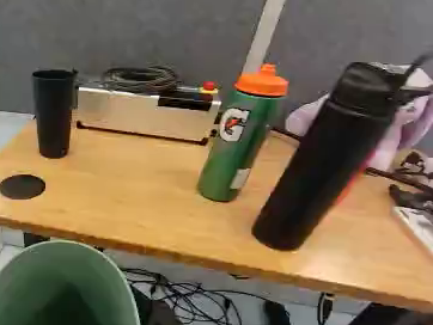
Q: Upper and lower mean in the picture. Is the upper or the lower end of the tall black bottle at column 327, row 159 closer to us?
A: The upper end.
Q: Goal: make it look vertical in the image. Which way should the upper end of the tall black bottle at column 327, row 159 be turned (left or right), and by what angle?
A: Turn it 31° left.
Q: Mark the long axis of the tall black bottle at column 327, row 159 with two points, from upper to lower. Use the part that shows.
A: column 392, row 47 and column 271, row 246
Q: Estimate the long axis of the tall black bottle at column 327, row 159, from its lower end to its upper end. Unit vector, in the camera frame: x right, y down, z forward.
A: [0.27, -0.88, -0.40]
